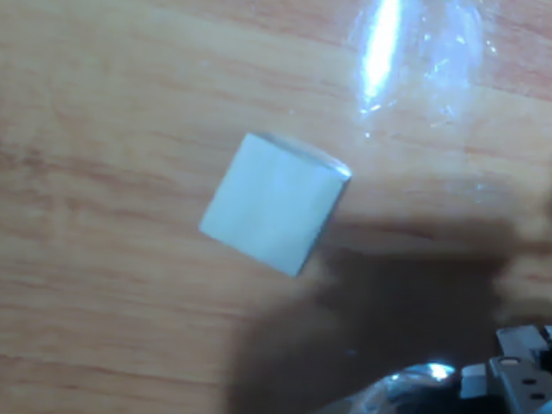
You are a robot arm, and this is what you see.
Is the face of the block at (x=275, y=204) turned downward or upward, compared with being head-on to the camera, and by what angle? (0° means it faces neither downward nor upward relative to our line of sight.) 5 deg downward
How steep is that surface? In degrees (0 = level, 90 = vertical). 2 deg
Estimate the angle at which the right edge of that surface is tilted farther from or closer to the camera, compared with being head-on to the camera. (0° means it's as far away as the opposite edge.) 9 deg closer to the camera
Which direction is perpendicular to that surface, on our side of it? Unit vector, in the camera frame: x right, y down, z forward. [-0.16, 0.08, -0.98]
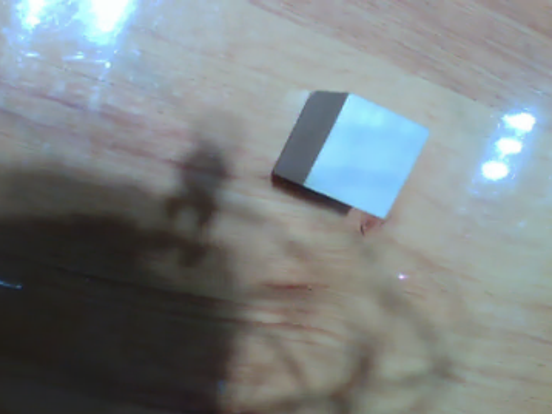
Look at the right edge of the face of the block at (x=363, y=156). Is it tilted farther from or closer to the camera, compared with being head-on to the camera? Farther from the camera
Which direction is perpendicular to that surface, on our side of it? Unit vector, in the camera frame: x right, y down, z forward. [0.33, 0.20, -0.92]
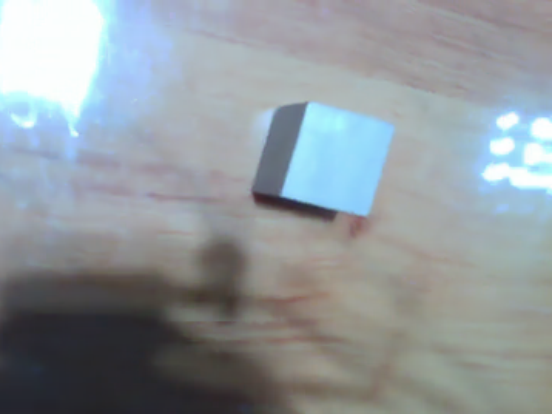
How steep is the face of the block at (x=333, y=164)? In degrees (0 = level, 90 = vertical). 1 deg
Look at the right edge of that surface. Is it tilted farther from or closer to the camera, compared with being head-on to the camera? Farther from the camera
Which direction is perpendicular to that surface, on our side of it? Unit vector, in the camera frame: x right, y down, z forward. [0.33, 0.08, -0.94]
